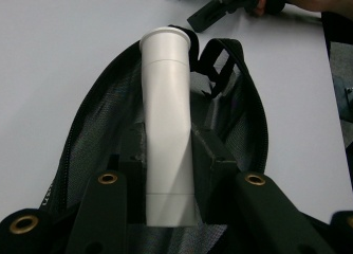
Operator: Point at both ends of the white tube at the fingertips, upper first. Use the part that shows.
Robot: (166, 27) and (171, 226)
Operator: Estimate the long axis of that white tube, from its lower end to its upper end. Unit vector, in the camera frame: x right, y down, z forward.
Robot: [-0.03, -0.94, 0.33]
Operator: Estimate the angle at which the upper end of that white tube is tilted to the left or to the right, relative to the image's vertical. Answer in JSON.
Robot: {"direction": "left", "degrees": 1}
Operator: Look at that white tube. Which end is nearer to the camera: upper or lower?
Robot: Lower
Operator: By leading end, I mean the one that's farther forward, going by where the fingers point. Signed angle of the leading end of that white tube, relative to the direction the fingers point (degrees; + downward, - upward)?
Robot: -53
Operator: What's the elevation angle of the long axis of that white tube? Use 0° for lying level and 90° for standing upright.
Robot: 15°
